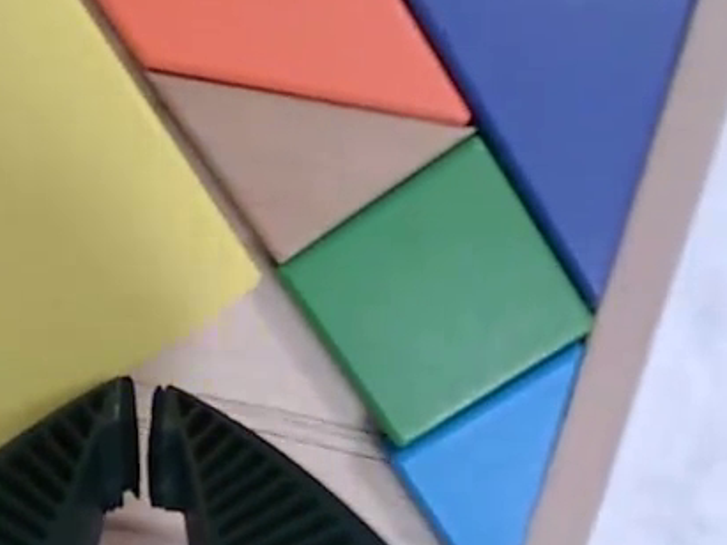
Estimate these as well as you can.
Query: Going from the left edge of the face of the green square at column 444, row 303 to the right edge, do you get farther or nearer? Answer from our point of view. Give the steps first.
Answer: Normal (right, down, forward): [0.22, 0.17, -0.96]
Result: Farther
